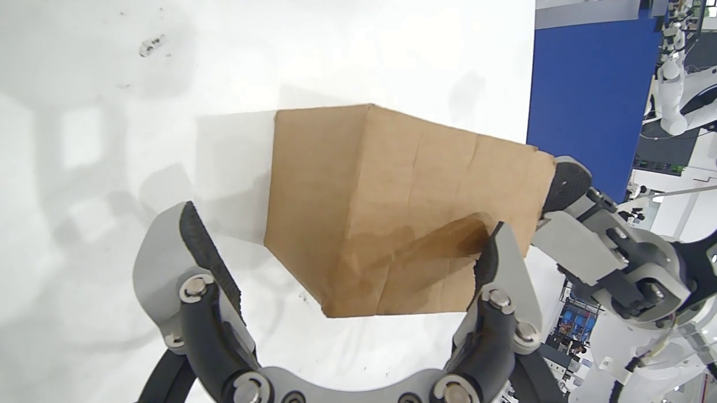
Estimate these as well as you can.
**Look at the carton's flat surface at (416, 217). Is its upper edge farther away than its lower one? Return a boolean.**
False

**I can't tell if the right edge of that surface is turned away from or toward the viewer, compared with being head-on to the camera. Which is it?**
Away

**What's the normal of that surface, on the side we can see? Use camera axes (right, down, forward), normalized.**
[0.41, 0.25, -0.88]

